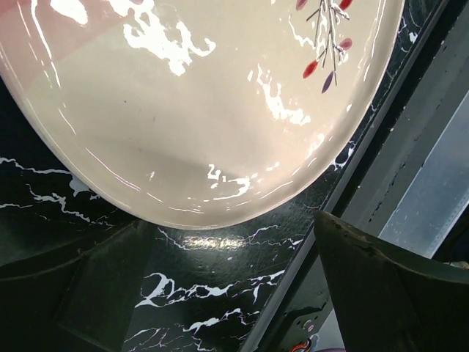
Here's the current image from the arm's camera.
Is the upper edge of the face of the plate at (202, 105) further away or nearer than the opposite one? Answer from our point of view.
Nearer.
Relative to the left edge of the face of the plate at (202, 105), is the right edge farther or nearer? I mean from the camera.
Farther.
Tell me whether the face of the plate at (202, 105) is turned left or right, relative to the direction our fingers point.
Right.
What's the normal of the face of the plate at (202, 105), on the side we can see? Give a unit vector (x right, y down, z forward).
(0.57, 0.40, -0.72)
